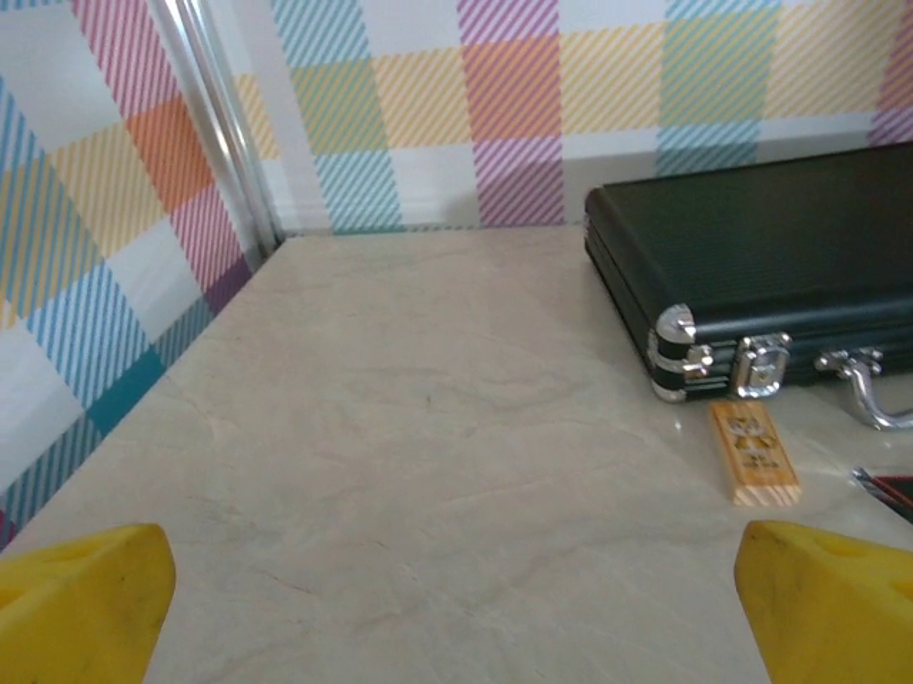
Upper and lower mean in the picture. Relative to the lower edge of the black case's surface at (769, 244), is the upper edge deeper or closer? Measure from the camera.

deeper

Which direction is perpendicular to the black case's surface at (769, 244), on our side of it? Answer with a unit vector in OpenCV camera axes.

x=-0.13, y=-0.79, z=-0.60

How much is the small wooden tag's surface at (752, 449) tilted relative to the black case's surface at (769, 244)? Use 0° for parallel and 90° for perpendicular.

1 degree

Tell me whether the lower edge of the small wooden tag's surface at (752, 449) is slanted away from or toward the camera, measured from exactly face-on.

toward the camera

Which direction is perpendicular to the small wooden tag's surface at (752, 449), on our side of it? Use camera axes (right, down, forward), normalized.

x=-0.14, y=-0.79, z=-0.60

